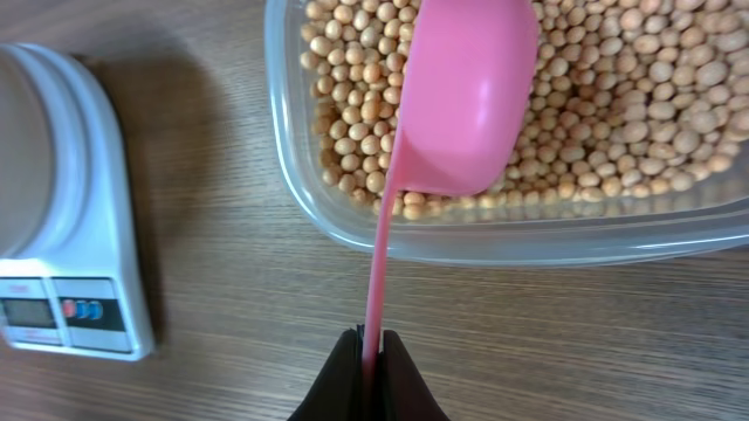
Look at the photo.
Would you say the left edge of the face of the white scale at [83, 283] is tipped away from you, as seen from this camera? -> yep
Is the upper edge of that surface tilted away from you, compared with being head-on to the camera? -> nope
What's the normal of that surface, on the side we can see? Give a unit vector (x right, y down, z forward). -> (-0.32, 0.20, -0.93)
